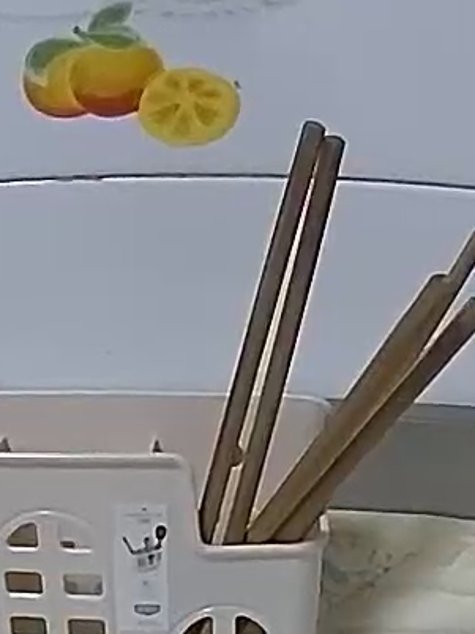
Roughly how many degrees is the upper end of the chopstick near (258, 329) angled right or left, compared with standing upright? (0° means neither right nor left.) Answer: Right by 14 degrees
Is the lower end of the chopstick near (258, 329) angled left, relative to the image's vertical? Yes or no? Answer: Yes
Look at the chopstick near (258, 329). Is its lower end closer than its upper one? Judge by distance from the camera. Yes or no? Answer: No
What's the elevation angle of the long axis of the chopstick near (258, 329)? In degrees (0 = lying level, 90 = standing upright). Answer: 76 degrees
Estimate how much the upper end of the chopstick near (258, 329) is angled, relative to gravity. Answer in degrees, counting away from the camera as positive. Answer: 0
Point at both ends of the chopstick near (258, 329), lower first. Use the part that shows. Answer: (200, 540) and (314, 120)
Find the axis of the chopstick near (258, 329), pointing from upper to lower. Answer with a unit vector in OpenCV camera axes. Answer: x=-0.25, y=0.94, z=0.22
